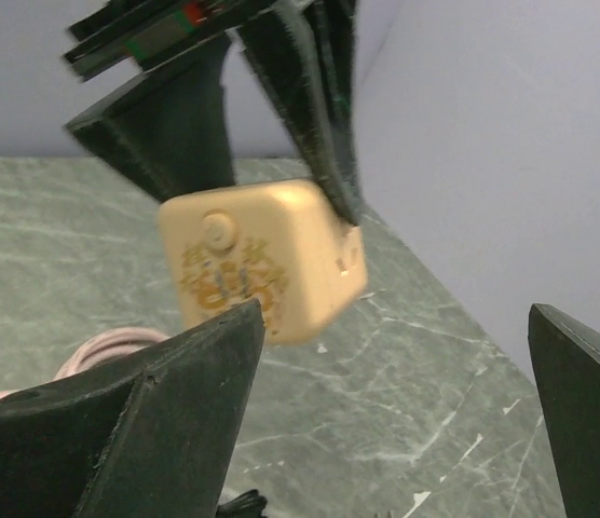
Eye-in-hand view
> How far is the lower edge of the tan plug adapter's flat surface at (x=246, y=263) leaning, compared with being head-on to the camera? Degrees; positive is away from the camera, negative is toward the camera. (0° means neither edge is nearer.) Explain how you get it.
Normal (right, down, forward): (-0.40, 0.22, -0.89)
Result: 15
